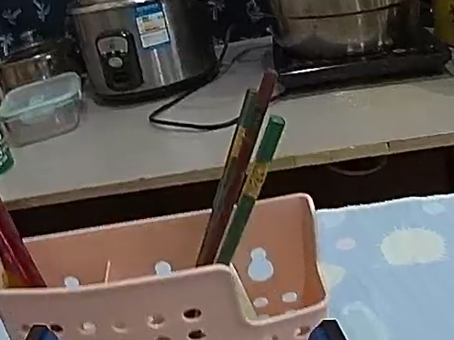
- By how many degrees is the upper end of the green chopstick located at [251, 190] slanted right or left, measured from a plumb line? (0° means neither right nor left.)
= 28 deg right.
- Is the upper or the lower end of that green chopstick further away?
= The lower end.
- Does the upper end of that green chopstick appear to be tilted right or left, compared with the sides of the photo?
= Right.
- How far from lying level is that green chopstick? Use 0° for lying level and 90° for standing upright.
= 62 deg.
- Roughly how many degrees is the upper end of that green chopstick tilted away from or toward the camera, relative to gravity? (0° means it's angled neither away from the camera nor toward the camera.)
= 3 deg away from the camera.
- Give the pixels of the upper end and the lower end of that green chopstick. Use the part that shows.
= [279, 116] and [222, 264]
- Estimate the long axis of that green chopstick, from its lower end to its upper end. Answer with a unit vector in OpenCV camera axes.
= (0.32, -0.88, -0.35)
